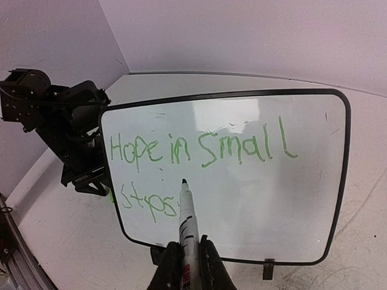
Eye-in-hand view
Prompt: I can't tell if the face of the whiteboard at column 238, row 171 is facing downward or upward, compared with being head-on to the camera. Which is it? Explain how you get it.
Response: Normal (right, down, forward): x=-0.32, y=0.21, z=-0.92
Result: Down

